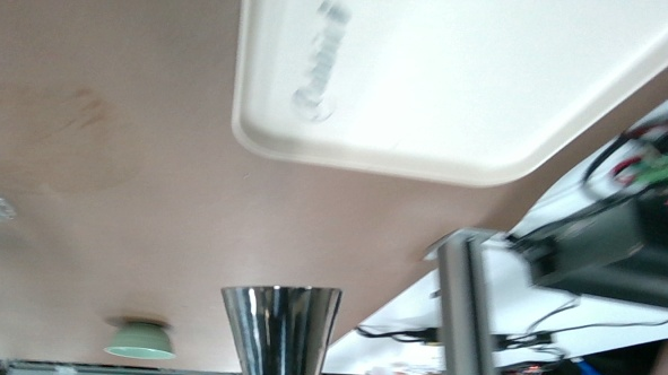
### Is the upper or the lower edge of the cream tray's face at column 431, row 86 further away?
Lower.

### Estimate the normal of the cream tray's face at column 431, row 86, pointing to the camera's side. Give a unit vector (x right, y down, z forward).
(0.00, 0.86, -0.52)

